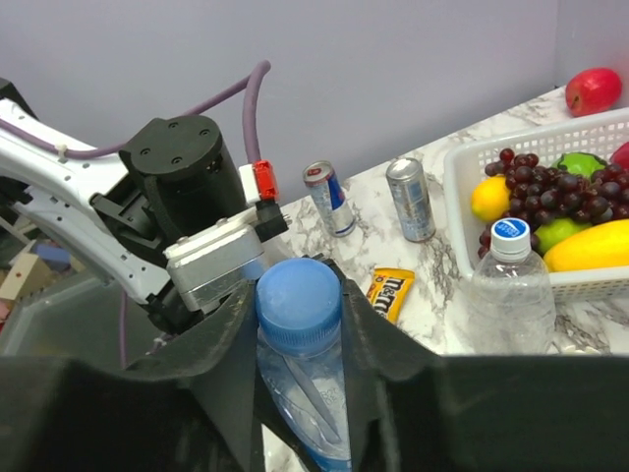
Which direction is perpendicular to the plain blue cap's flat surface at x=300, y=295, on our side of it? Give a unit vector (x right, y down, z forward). x=-0.04, y=-0.58, z=-0.81
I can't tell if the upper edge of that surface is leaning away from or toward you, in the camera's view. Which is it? away
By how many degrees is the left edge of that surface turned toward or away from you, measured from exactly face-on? away by 4 degrees
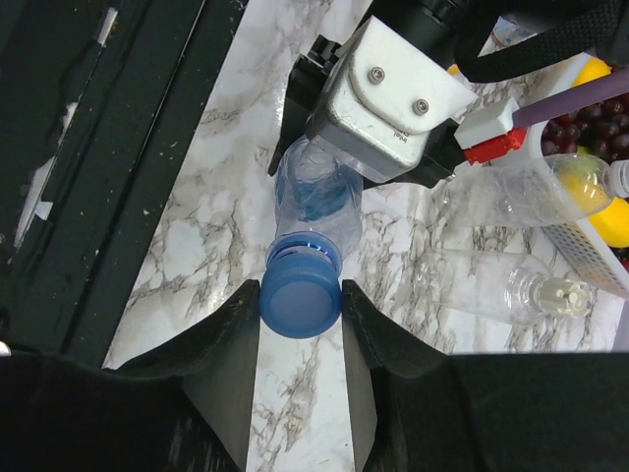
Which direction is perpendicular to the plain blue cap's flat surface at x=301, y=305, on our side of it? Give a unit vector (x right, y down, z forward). x=0.07, y=0.34, z=-0.94
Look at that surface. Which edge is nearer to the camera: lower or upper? upper
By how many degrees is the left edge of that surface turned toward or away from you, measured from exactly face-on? toward by 2 degrees
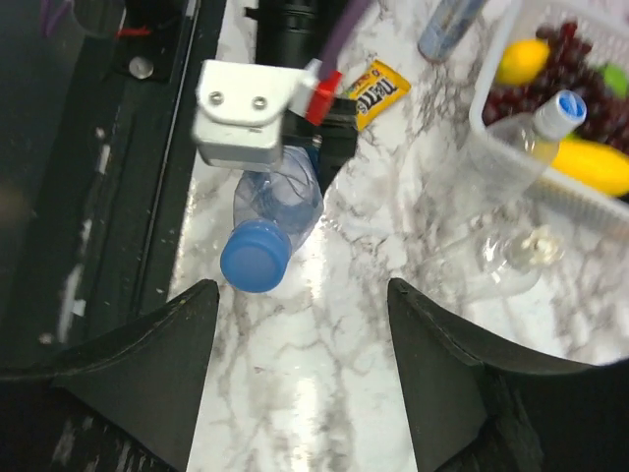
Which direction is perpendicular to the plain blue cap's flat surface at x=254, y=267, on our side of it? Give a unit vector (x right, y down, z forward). x=0.01, y=0.45, z=-0.89
